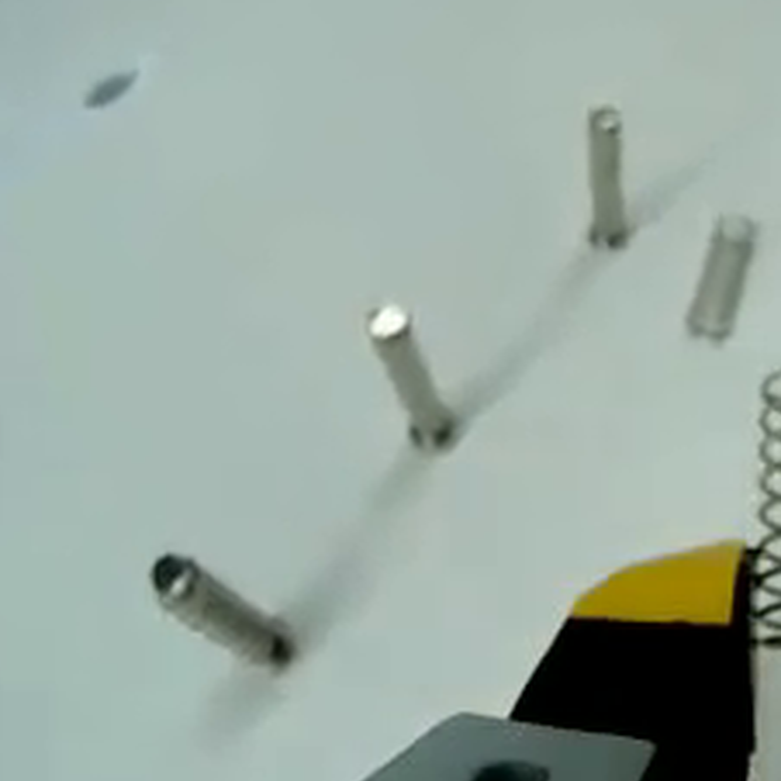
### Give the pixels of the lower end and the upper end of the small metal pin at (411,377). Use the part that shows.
(444,445) and (380,307)

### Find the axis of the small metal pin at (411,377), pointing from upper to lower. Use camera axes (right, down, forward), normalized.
[0.29, 0.56, 0.78]

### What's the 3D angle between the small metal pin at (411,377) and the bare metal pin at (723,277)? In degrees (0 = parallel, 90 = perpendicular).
80°

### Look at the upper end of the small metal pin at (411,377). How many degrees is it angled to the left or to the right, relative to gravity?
1° left

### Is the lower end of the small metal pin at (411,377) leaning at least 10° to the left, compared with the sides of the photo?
no

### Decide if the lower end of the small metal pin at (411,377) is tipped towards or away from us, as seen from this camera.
away

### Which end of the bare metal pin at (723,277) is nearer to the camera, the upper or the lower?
lower

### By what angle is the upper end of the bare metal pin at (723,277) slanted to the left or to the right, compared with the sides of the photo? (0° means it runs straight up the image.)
15° right

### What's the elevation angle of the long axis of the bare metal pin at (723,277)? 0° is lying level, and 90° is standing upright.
9°

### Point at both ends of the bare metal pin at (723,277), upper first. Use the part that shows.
(740,216) and (706,338)

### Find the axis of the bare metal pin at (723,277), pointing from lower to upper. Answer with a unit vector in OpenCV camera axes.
[0.42, -0.87, 0.25]

